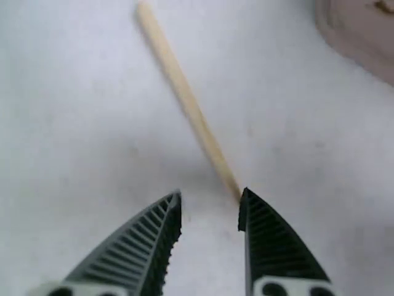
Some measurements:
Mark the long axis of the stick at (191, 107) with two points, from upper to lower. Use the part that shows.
(139, 2) and (238, 200)
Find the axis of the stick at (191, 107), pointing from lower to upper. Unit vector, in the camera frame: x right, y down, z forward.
x=-0.45, y=-0.89, z=-0.12
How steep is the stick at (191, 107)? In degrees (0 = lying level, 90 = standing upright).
1°
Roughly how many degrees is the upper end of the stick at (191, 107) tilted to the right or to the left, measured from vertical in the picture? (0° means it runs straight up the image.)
to the left by 27°
